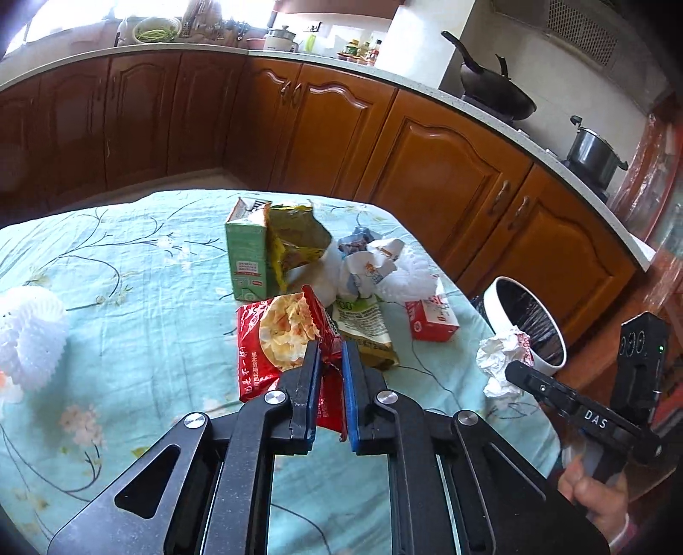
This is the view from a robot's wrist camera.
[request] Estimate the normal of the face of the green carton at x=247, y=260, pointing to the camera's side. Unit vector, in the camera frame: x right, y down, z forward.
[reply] (0.04, 0.68, -0.73)
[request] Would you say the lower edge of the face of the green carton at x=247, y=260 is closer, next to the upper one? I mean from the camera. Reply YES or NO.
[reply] NO
